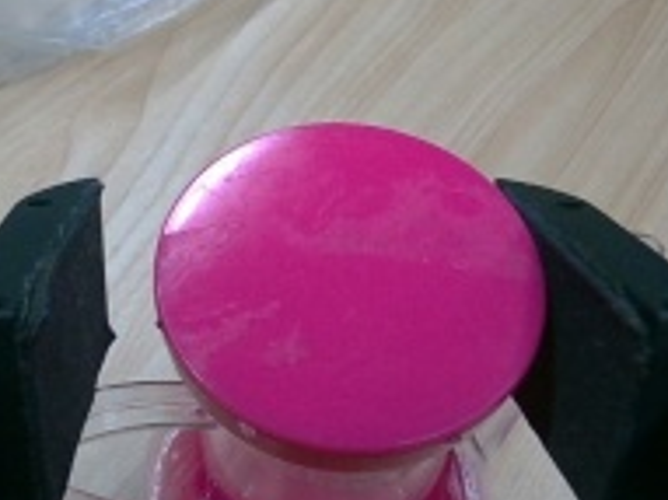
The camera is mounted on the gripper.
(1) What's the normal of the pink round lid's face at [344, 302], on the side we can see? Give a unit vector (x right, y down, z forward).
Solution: (0.11, -0.53, -0.84)
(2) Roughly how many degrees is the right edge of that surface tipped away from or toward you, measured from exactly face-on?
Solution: away by 8°
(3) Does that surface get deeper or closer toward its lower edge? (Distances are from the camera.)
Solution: closer
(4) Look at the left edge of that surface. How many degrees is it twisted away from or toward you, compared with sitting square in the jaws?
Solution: 0°
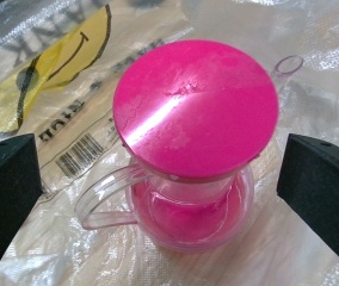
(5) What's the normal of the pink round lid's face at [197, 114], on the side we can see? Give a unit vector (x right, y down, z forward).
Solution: (-0.06, -0.38, -0.92)
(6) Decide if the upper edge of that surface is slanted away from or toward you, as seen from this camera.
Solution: away
